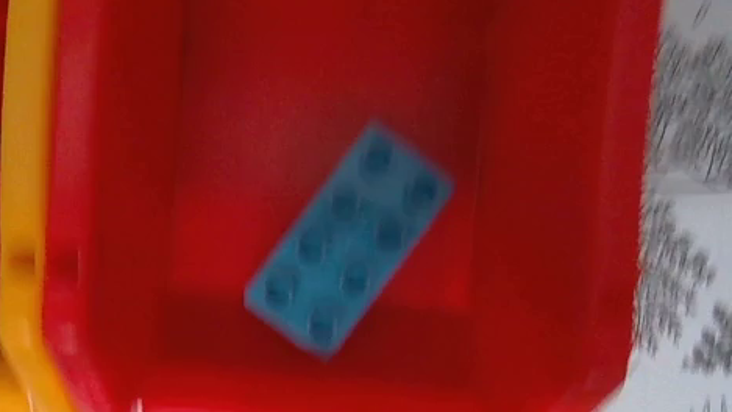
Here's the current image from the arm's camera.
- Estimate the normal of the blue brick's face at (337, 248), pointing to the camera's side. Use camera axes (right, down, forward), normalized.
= x=0.11, y=-0.14, z=-0.98
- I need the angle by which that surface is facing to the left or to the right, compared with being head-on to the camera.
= to the right by 4°
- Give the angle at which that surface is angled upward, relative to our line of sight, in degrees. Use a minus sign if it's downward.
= 4
